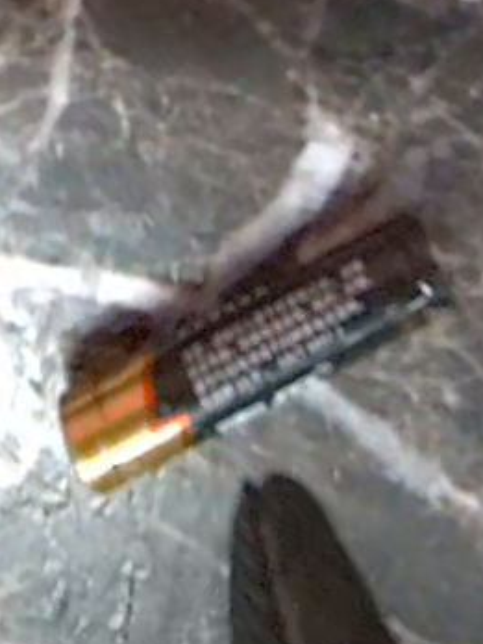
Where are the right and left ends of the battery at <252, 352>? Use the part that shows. <434, 252> and <68, 452>
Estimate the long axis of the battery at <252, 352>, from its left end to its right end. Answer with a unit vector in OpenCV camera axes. x=0.88, y=-0.45, z=-0.17
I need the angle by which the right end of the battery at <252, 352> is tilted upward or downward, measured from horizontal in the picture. 29° up
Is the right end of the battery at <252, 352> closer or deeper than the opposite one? closer
